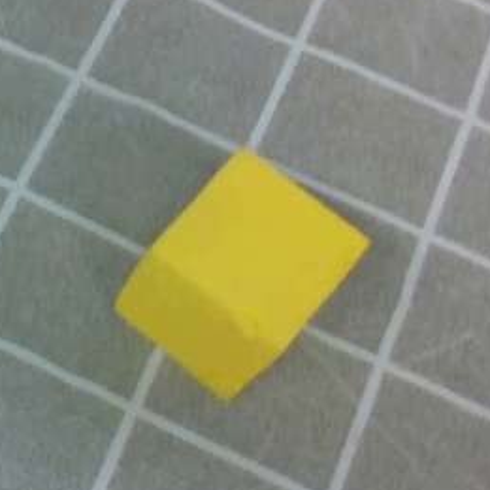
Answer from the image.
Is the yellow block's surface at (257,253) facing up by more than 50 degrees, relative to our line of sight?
nope
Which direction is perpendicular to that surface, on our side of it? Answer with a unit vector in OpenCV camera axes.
x=0.33, y=-0.43, z=-0.84
